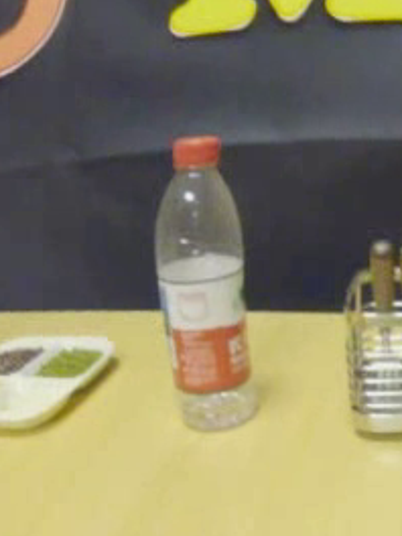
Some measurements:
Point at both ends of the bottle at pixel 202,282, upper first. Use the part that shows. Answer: 199,135 and 222,428
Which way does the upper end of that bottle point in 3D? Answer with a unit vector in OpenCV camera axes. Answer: [-0.10, -0.98, -0.15]
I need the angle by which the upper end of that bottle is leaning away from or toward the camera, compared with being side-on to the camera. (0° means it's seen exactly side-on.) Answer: Toward by 11°.
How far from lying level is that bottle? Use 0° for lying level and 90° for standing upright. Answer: 84°.
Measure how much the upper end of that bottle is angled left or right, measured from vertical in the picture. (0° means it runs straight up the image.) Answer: Left by 5°.
